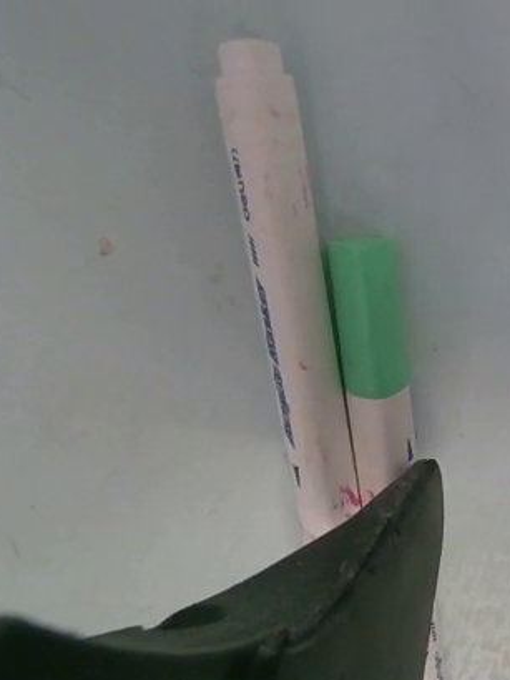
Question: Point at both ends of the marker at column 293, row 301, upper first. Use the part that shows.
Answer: column 246, row 40 and column 336, row 534

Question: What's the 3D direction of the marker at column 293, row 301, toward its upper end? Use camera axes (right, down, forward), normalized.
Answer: (-0.17, -0.96, -0.23)

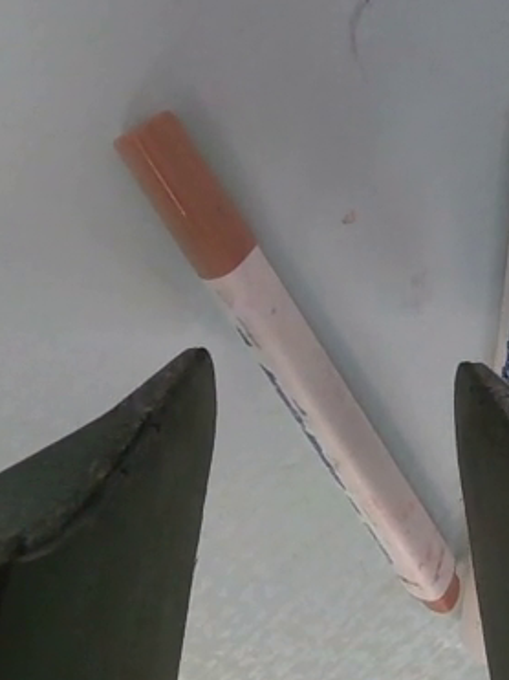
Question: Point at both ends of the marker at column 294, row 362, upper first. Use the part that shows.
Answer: column 142, row 124 and column 452, row 608

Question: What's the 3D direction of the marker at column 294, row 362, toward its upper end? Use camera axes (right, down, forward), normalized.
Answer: (-0.51, -0.78, -0.35)

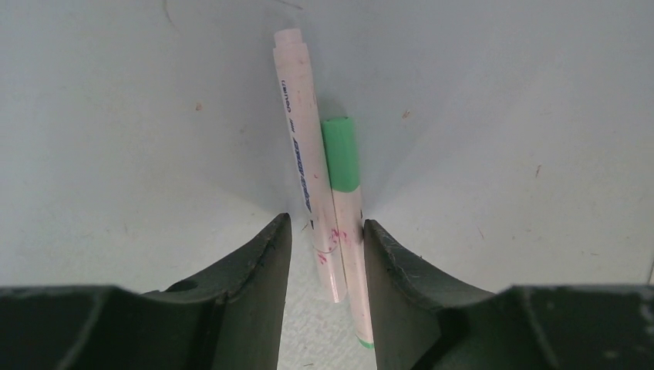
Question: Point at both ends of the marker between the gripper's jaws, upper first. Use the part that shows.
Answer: column 287, row 29 and column 336, row 302

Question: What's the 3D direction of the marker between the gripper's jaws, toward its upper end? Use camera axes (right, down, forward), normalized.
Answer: (-0.15, -0.90, -0.40)

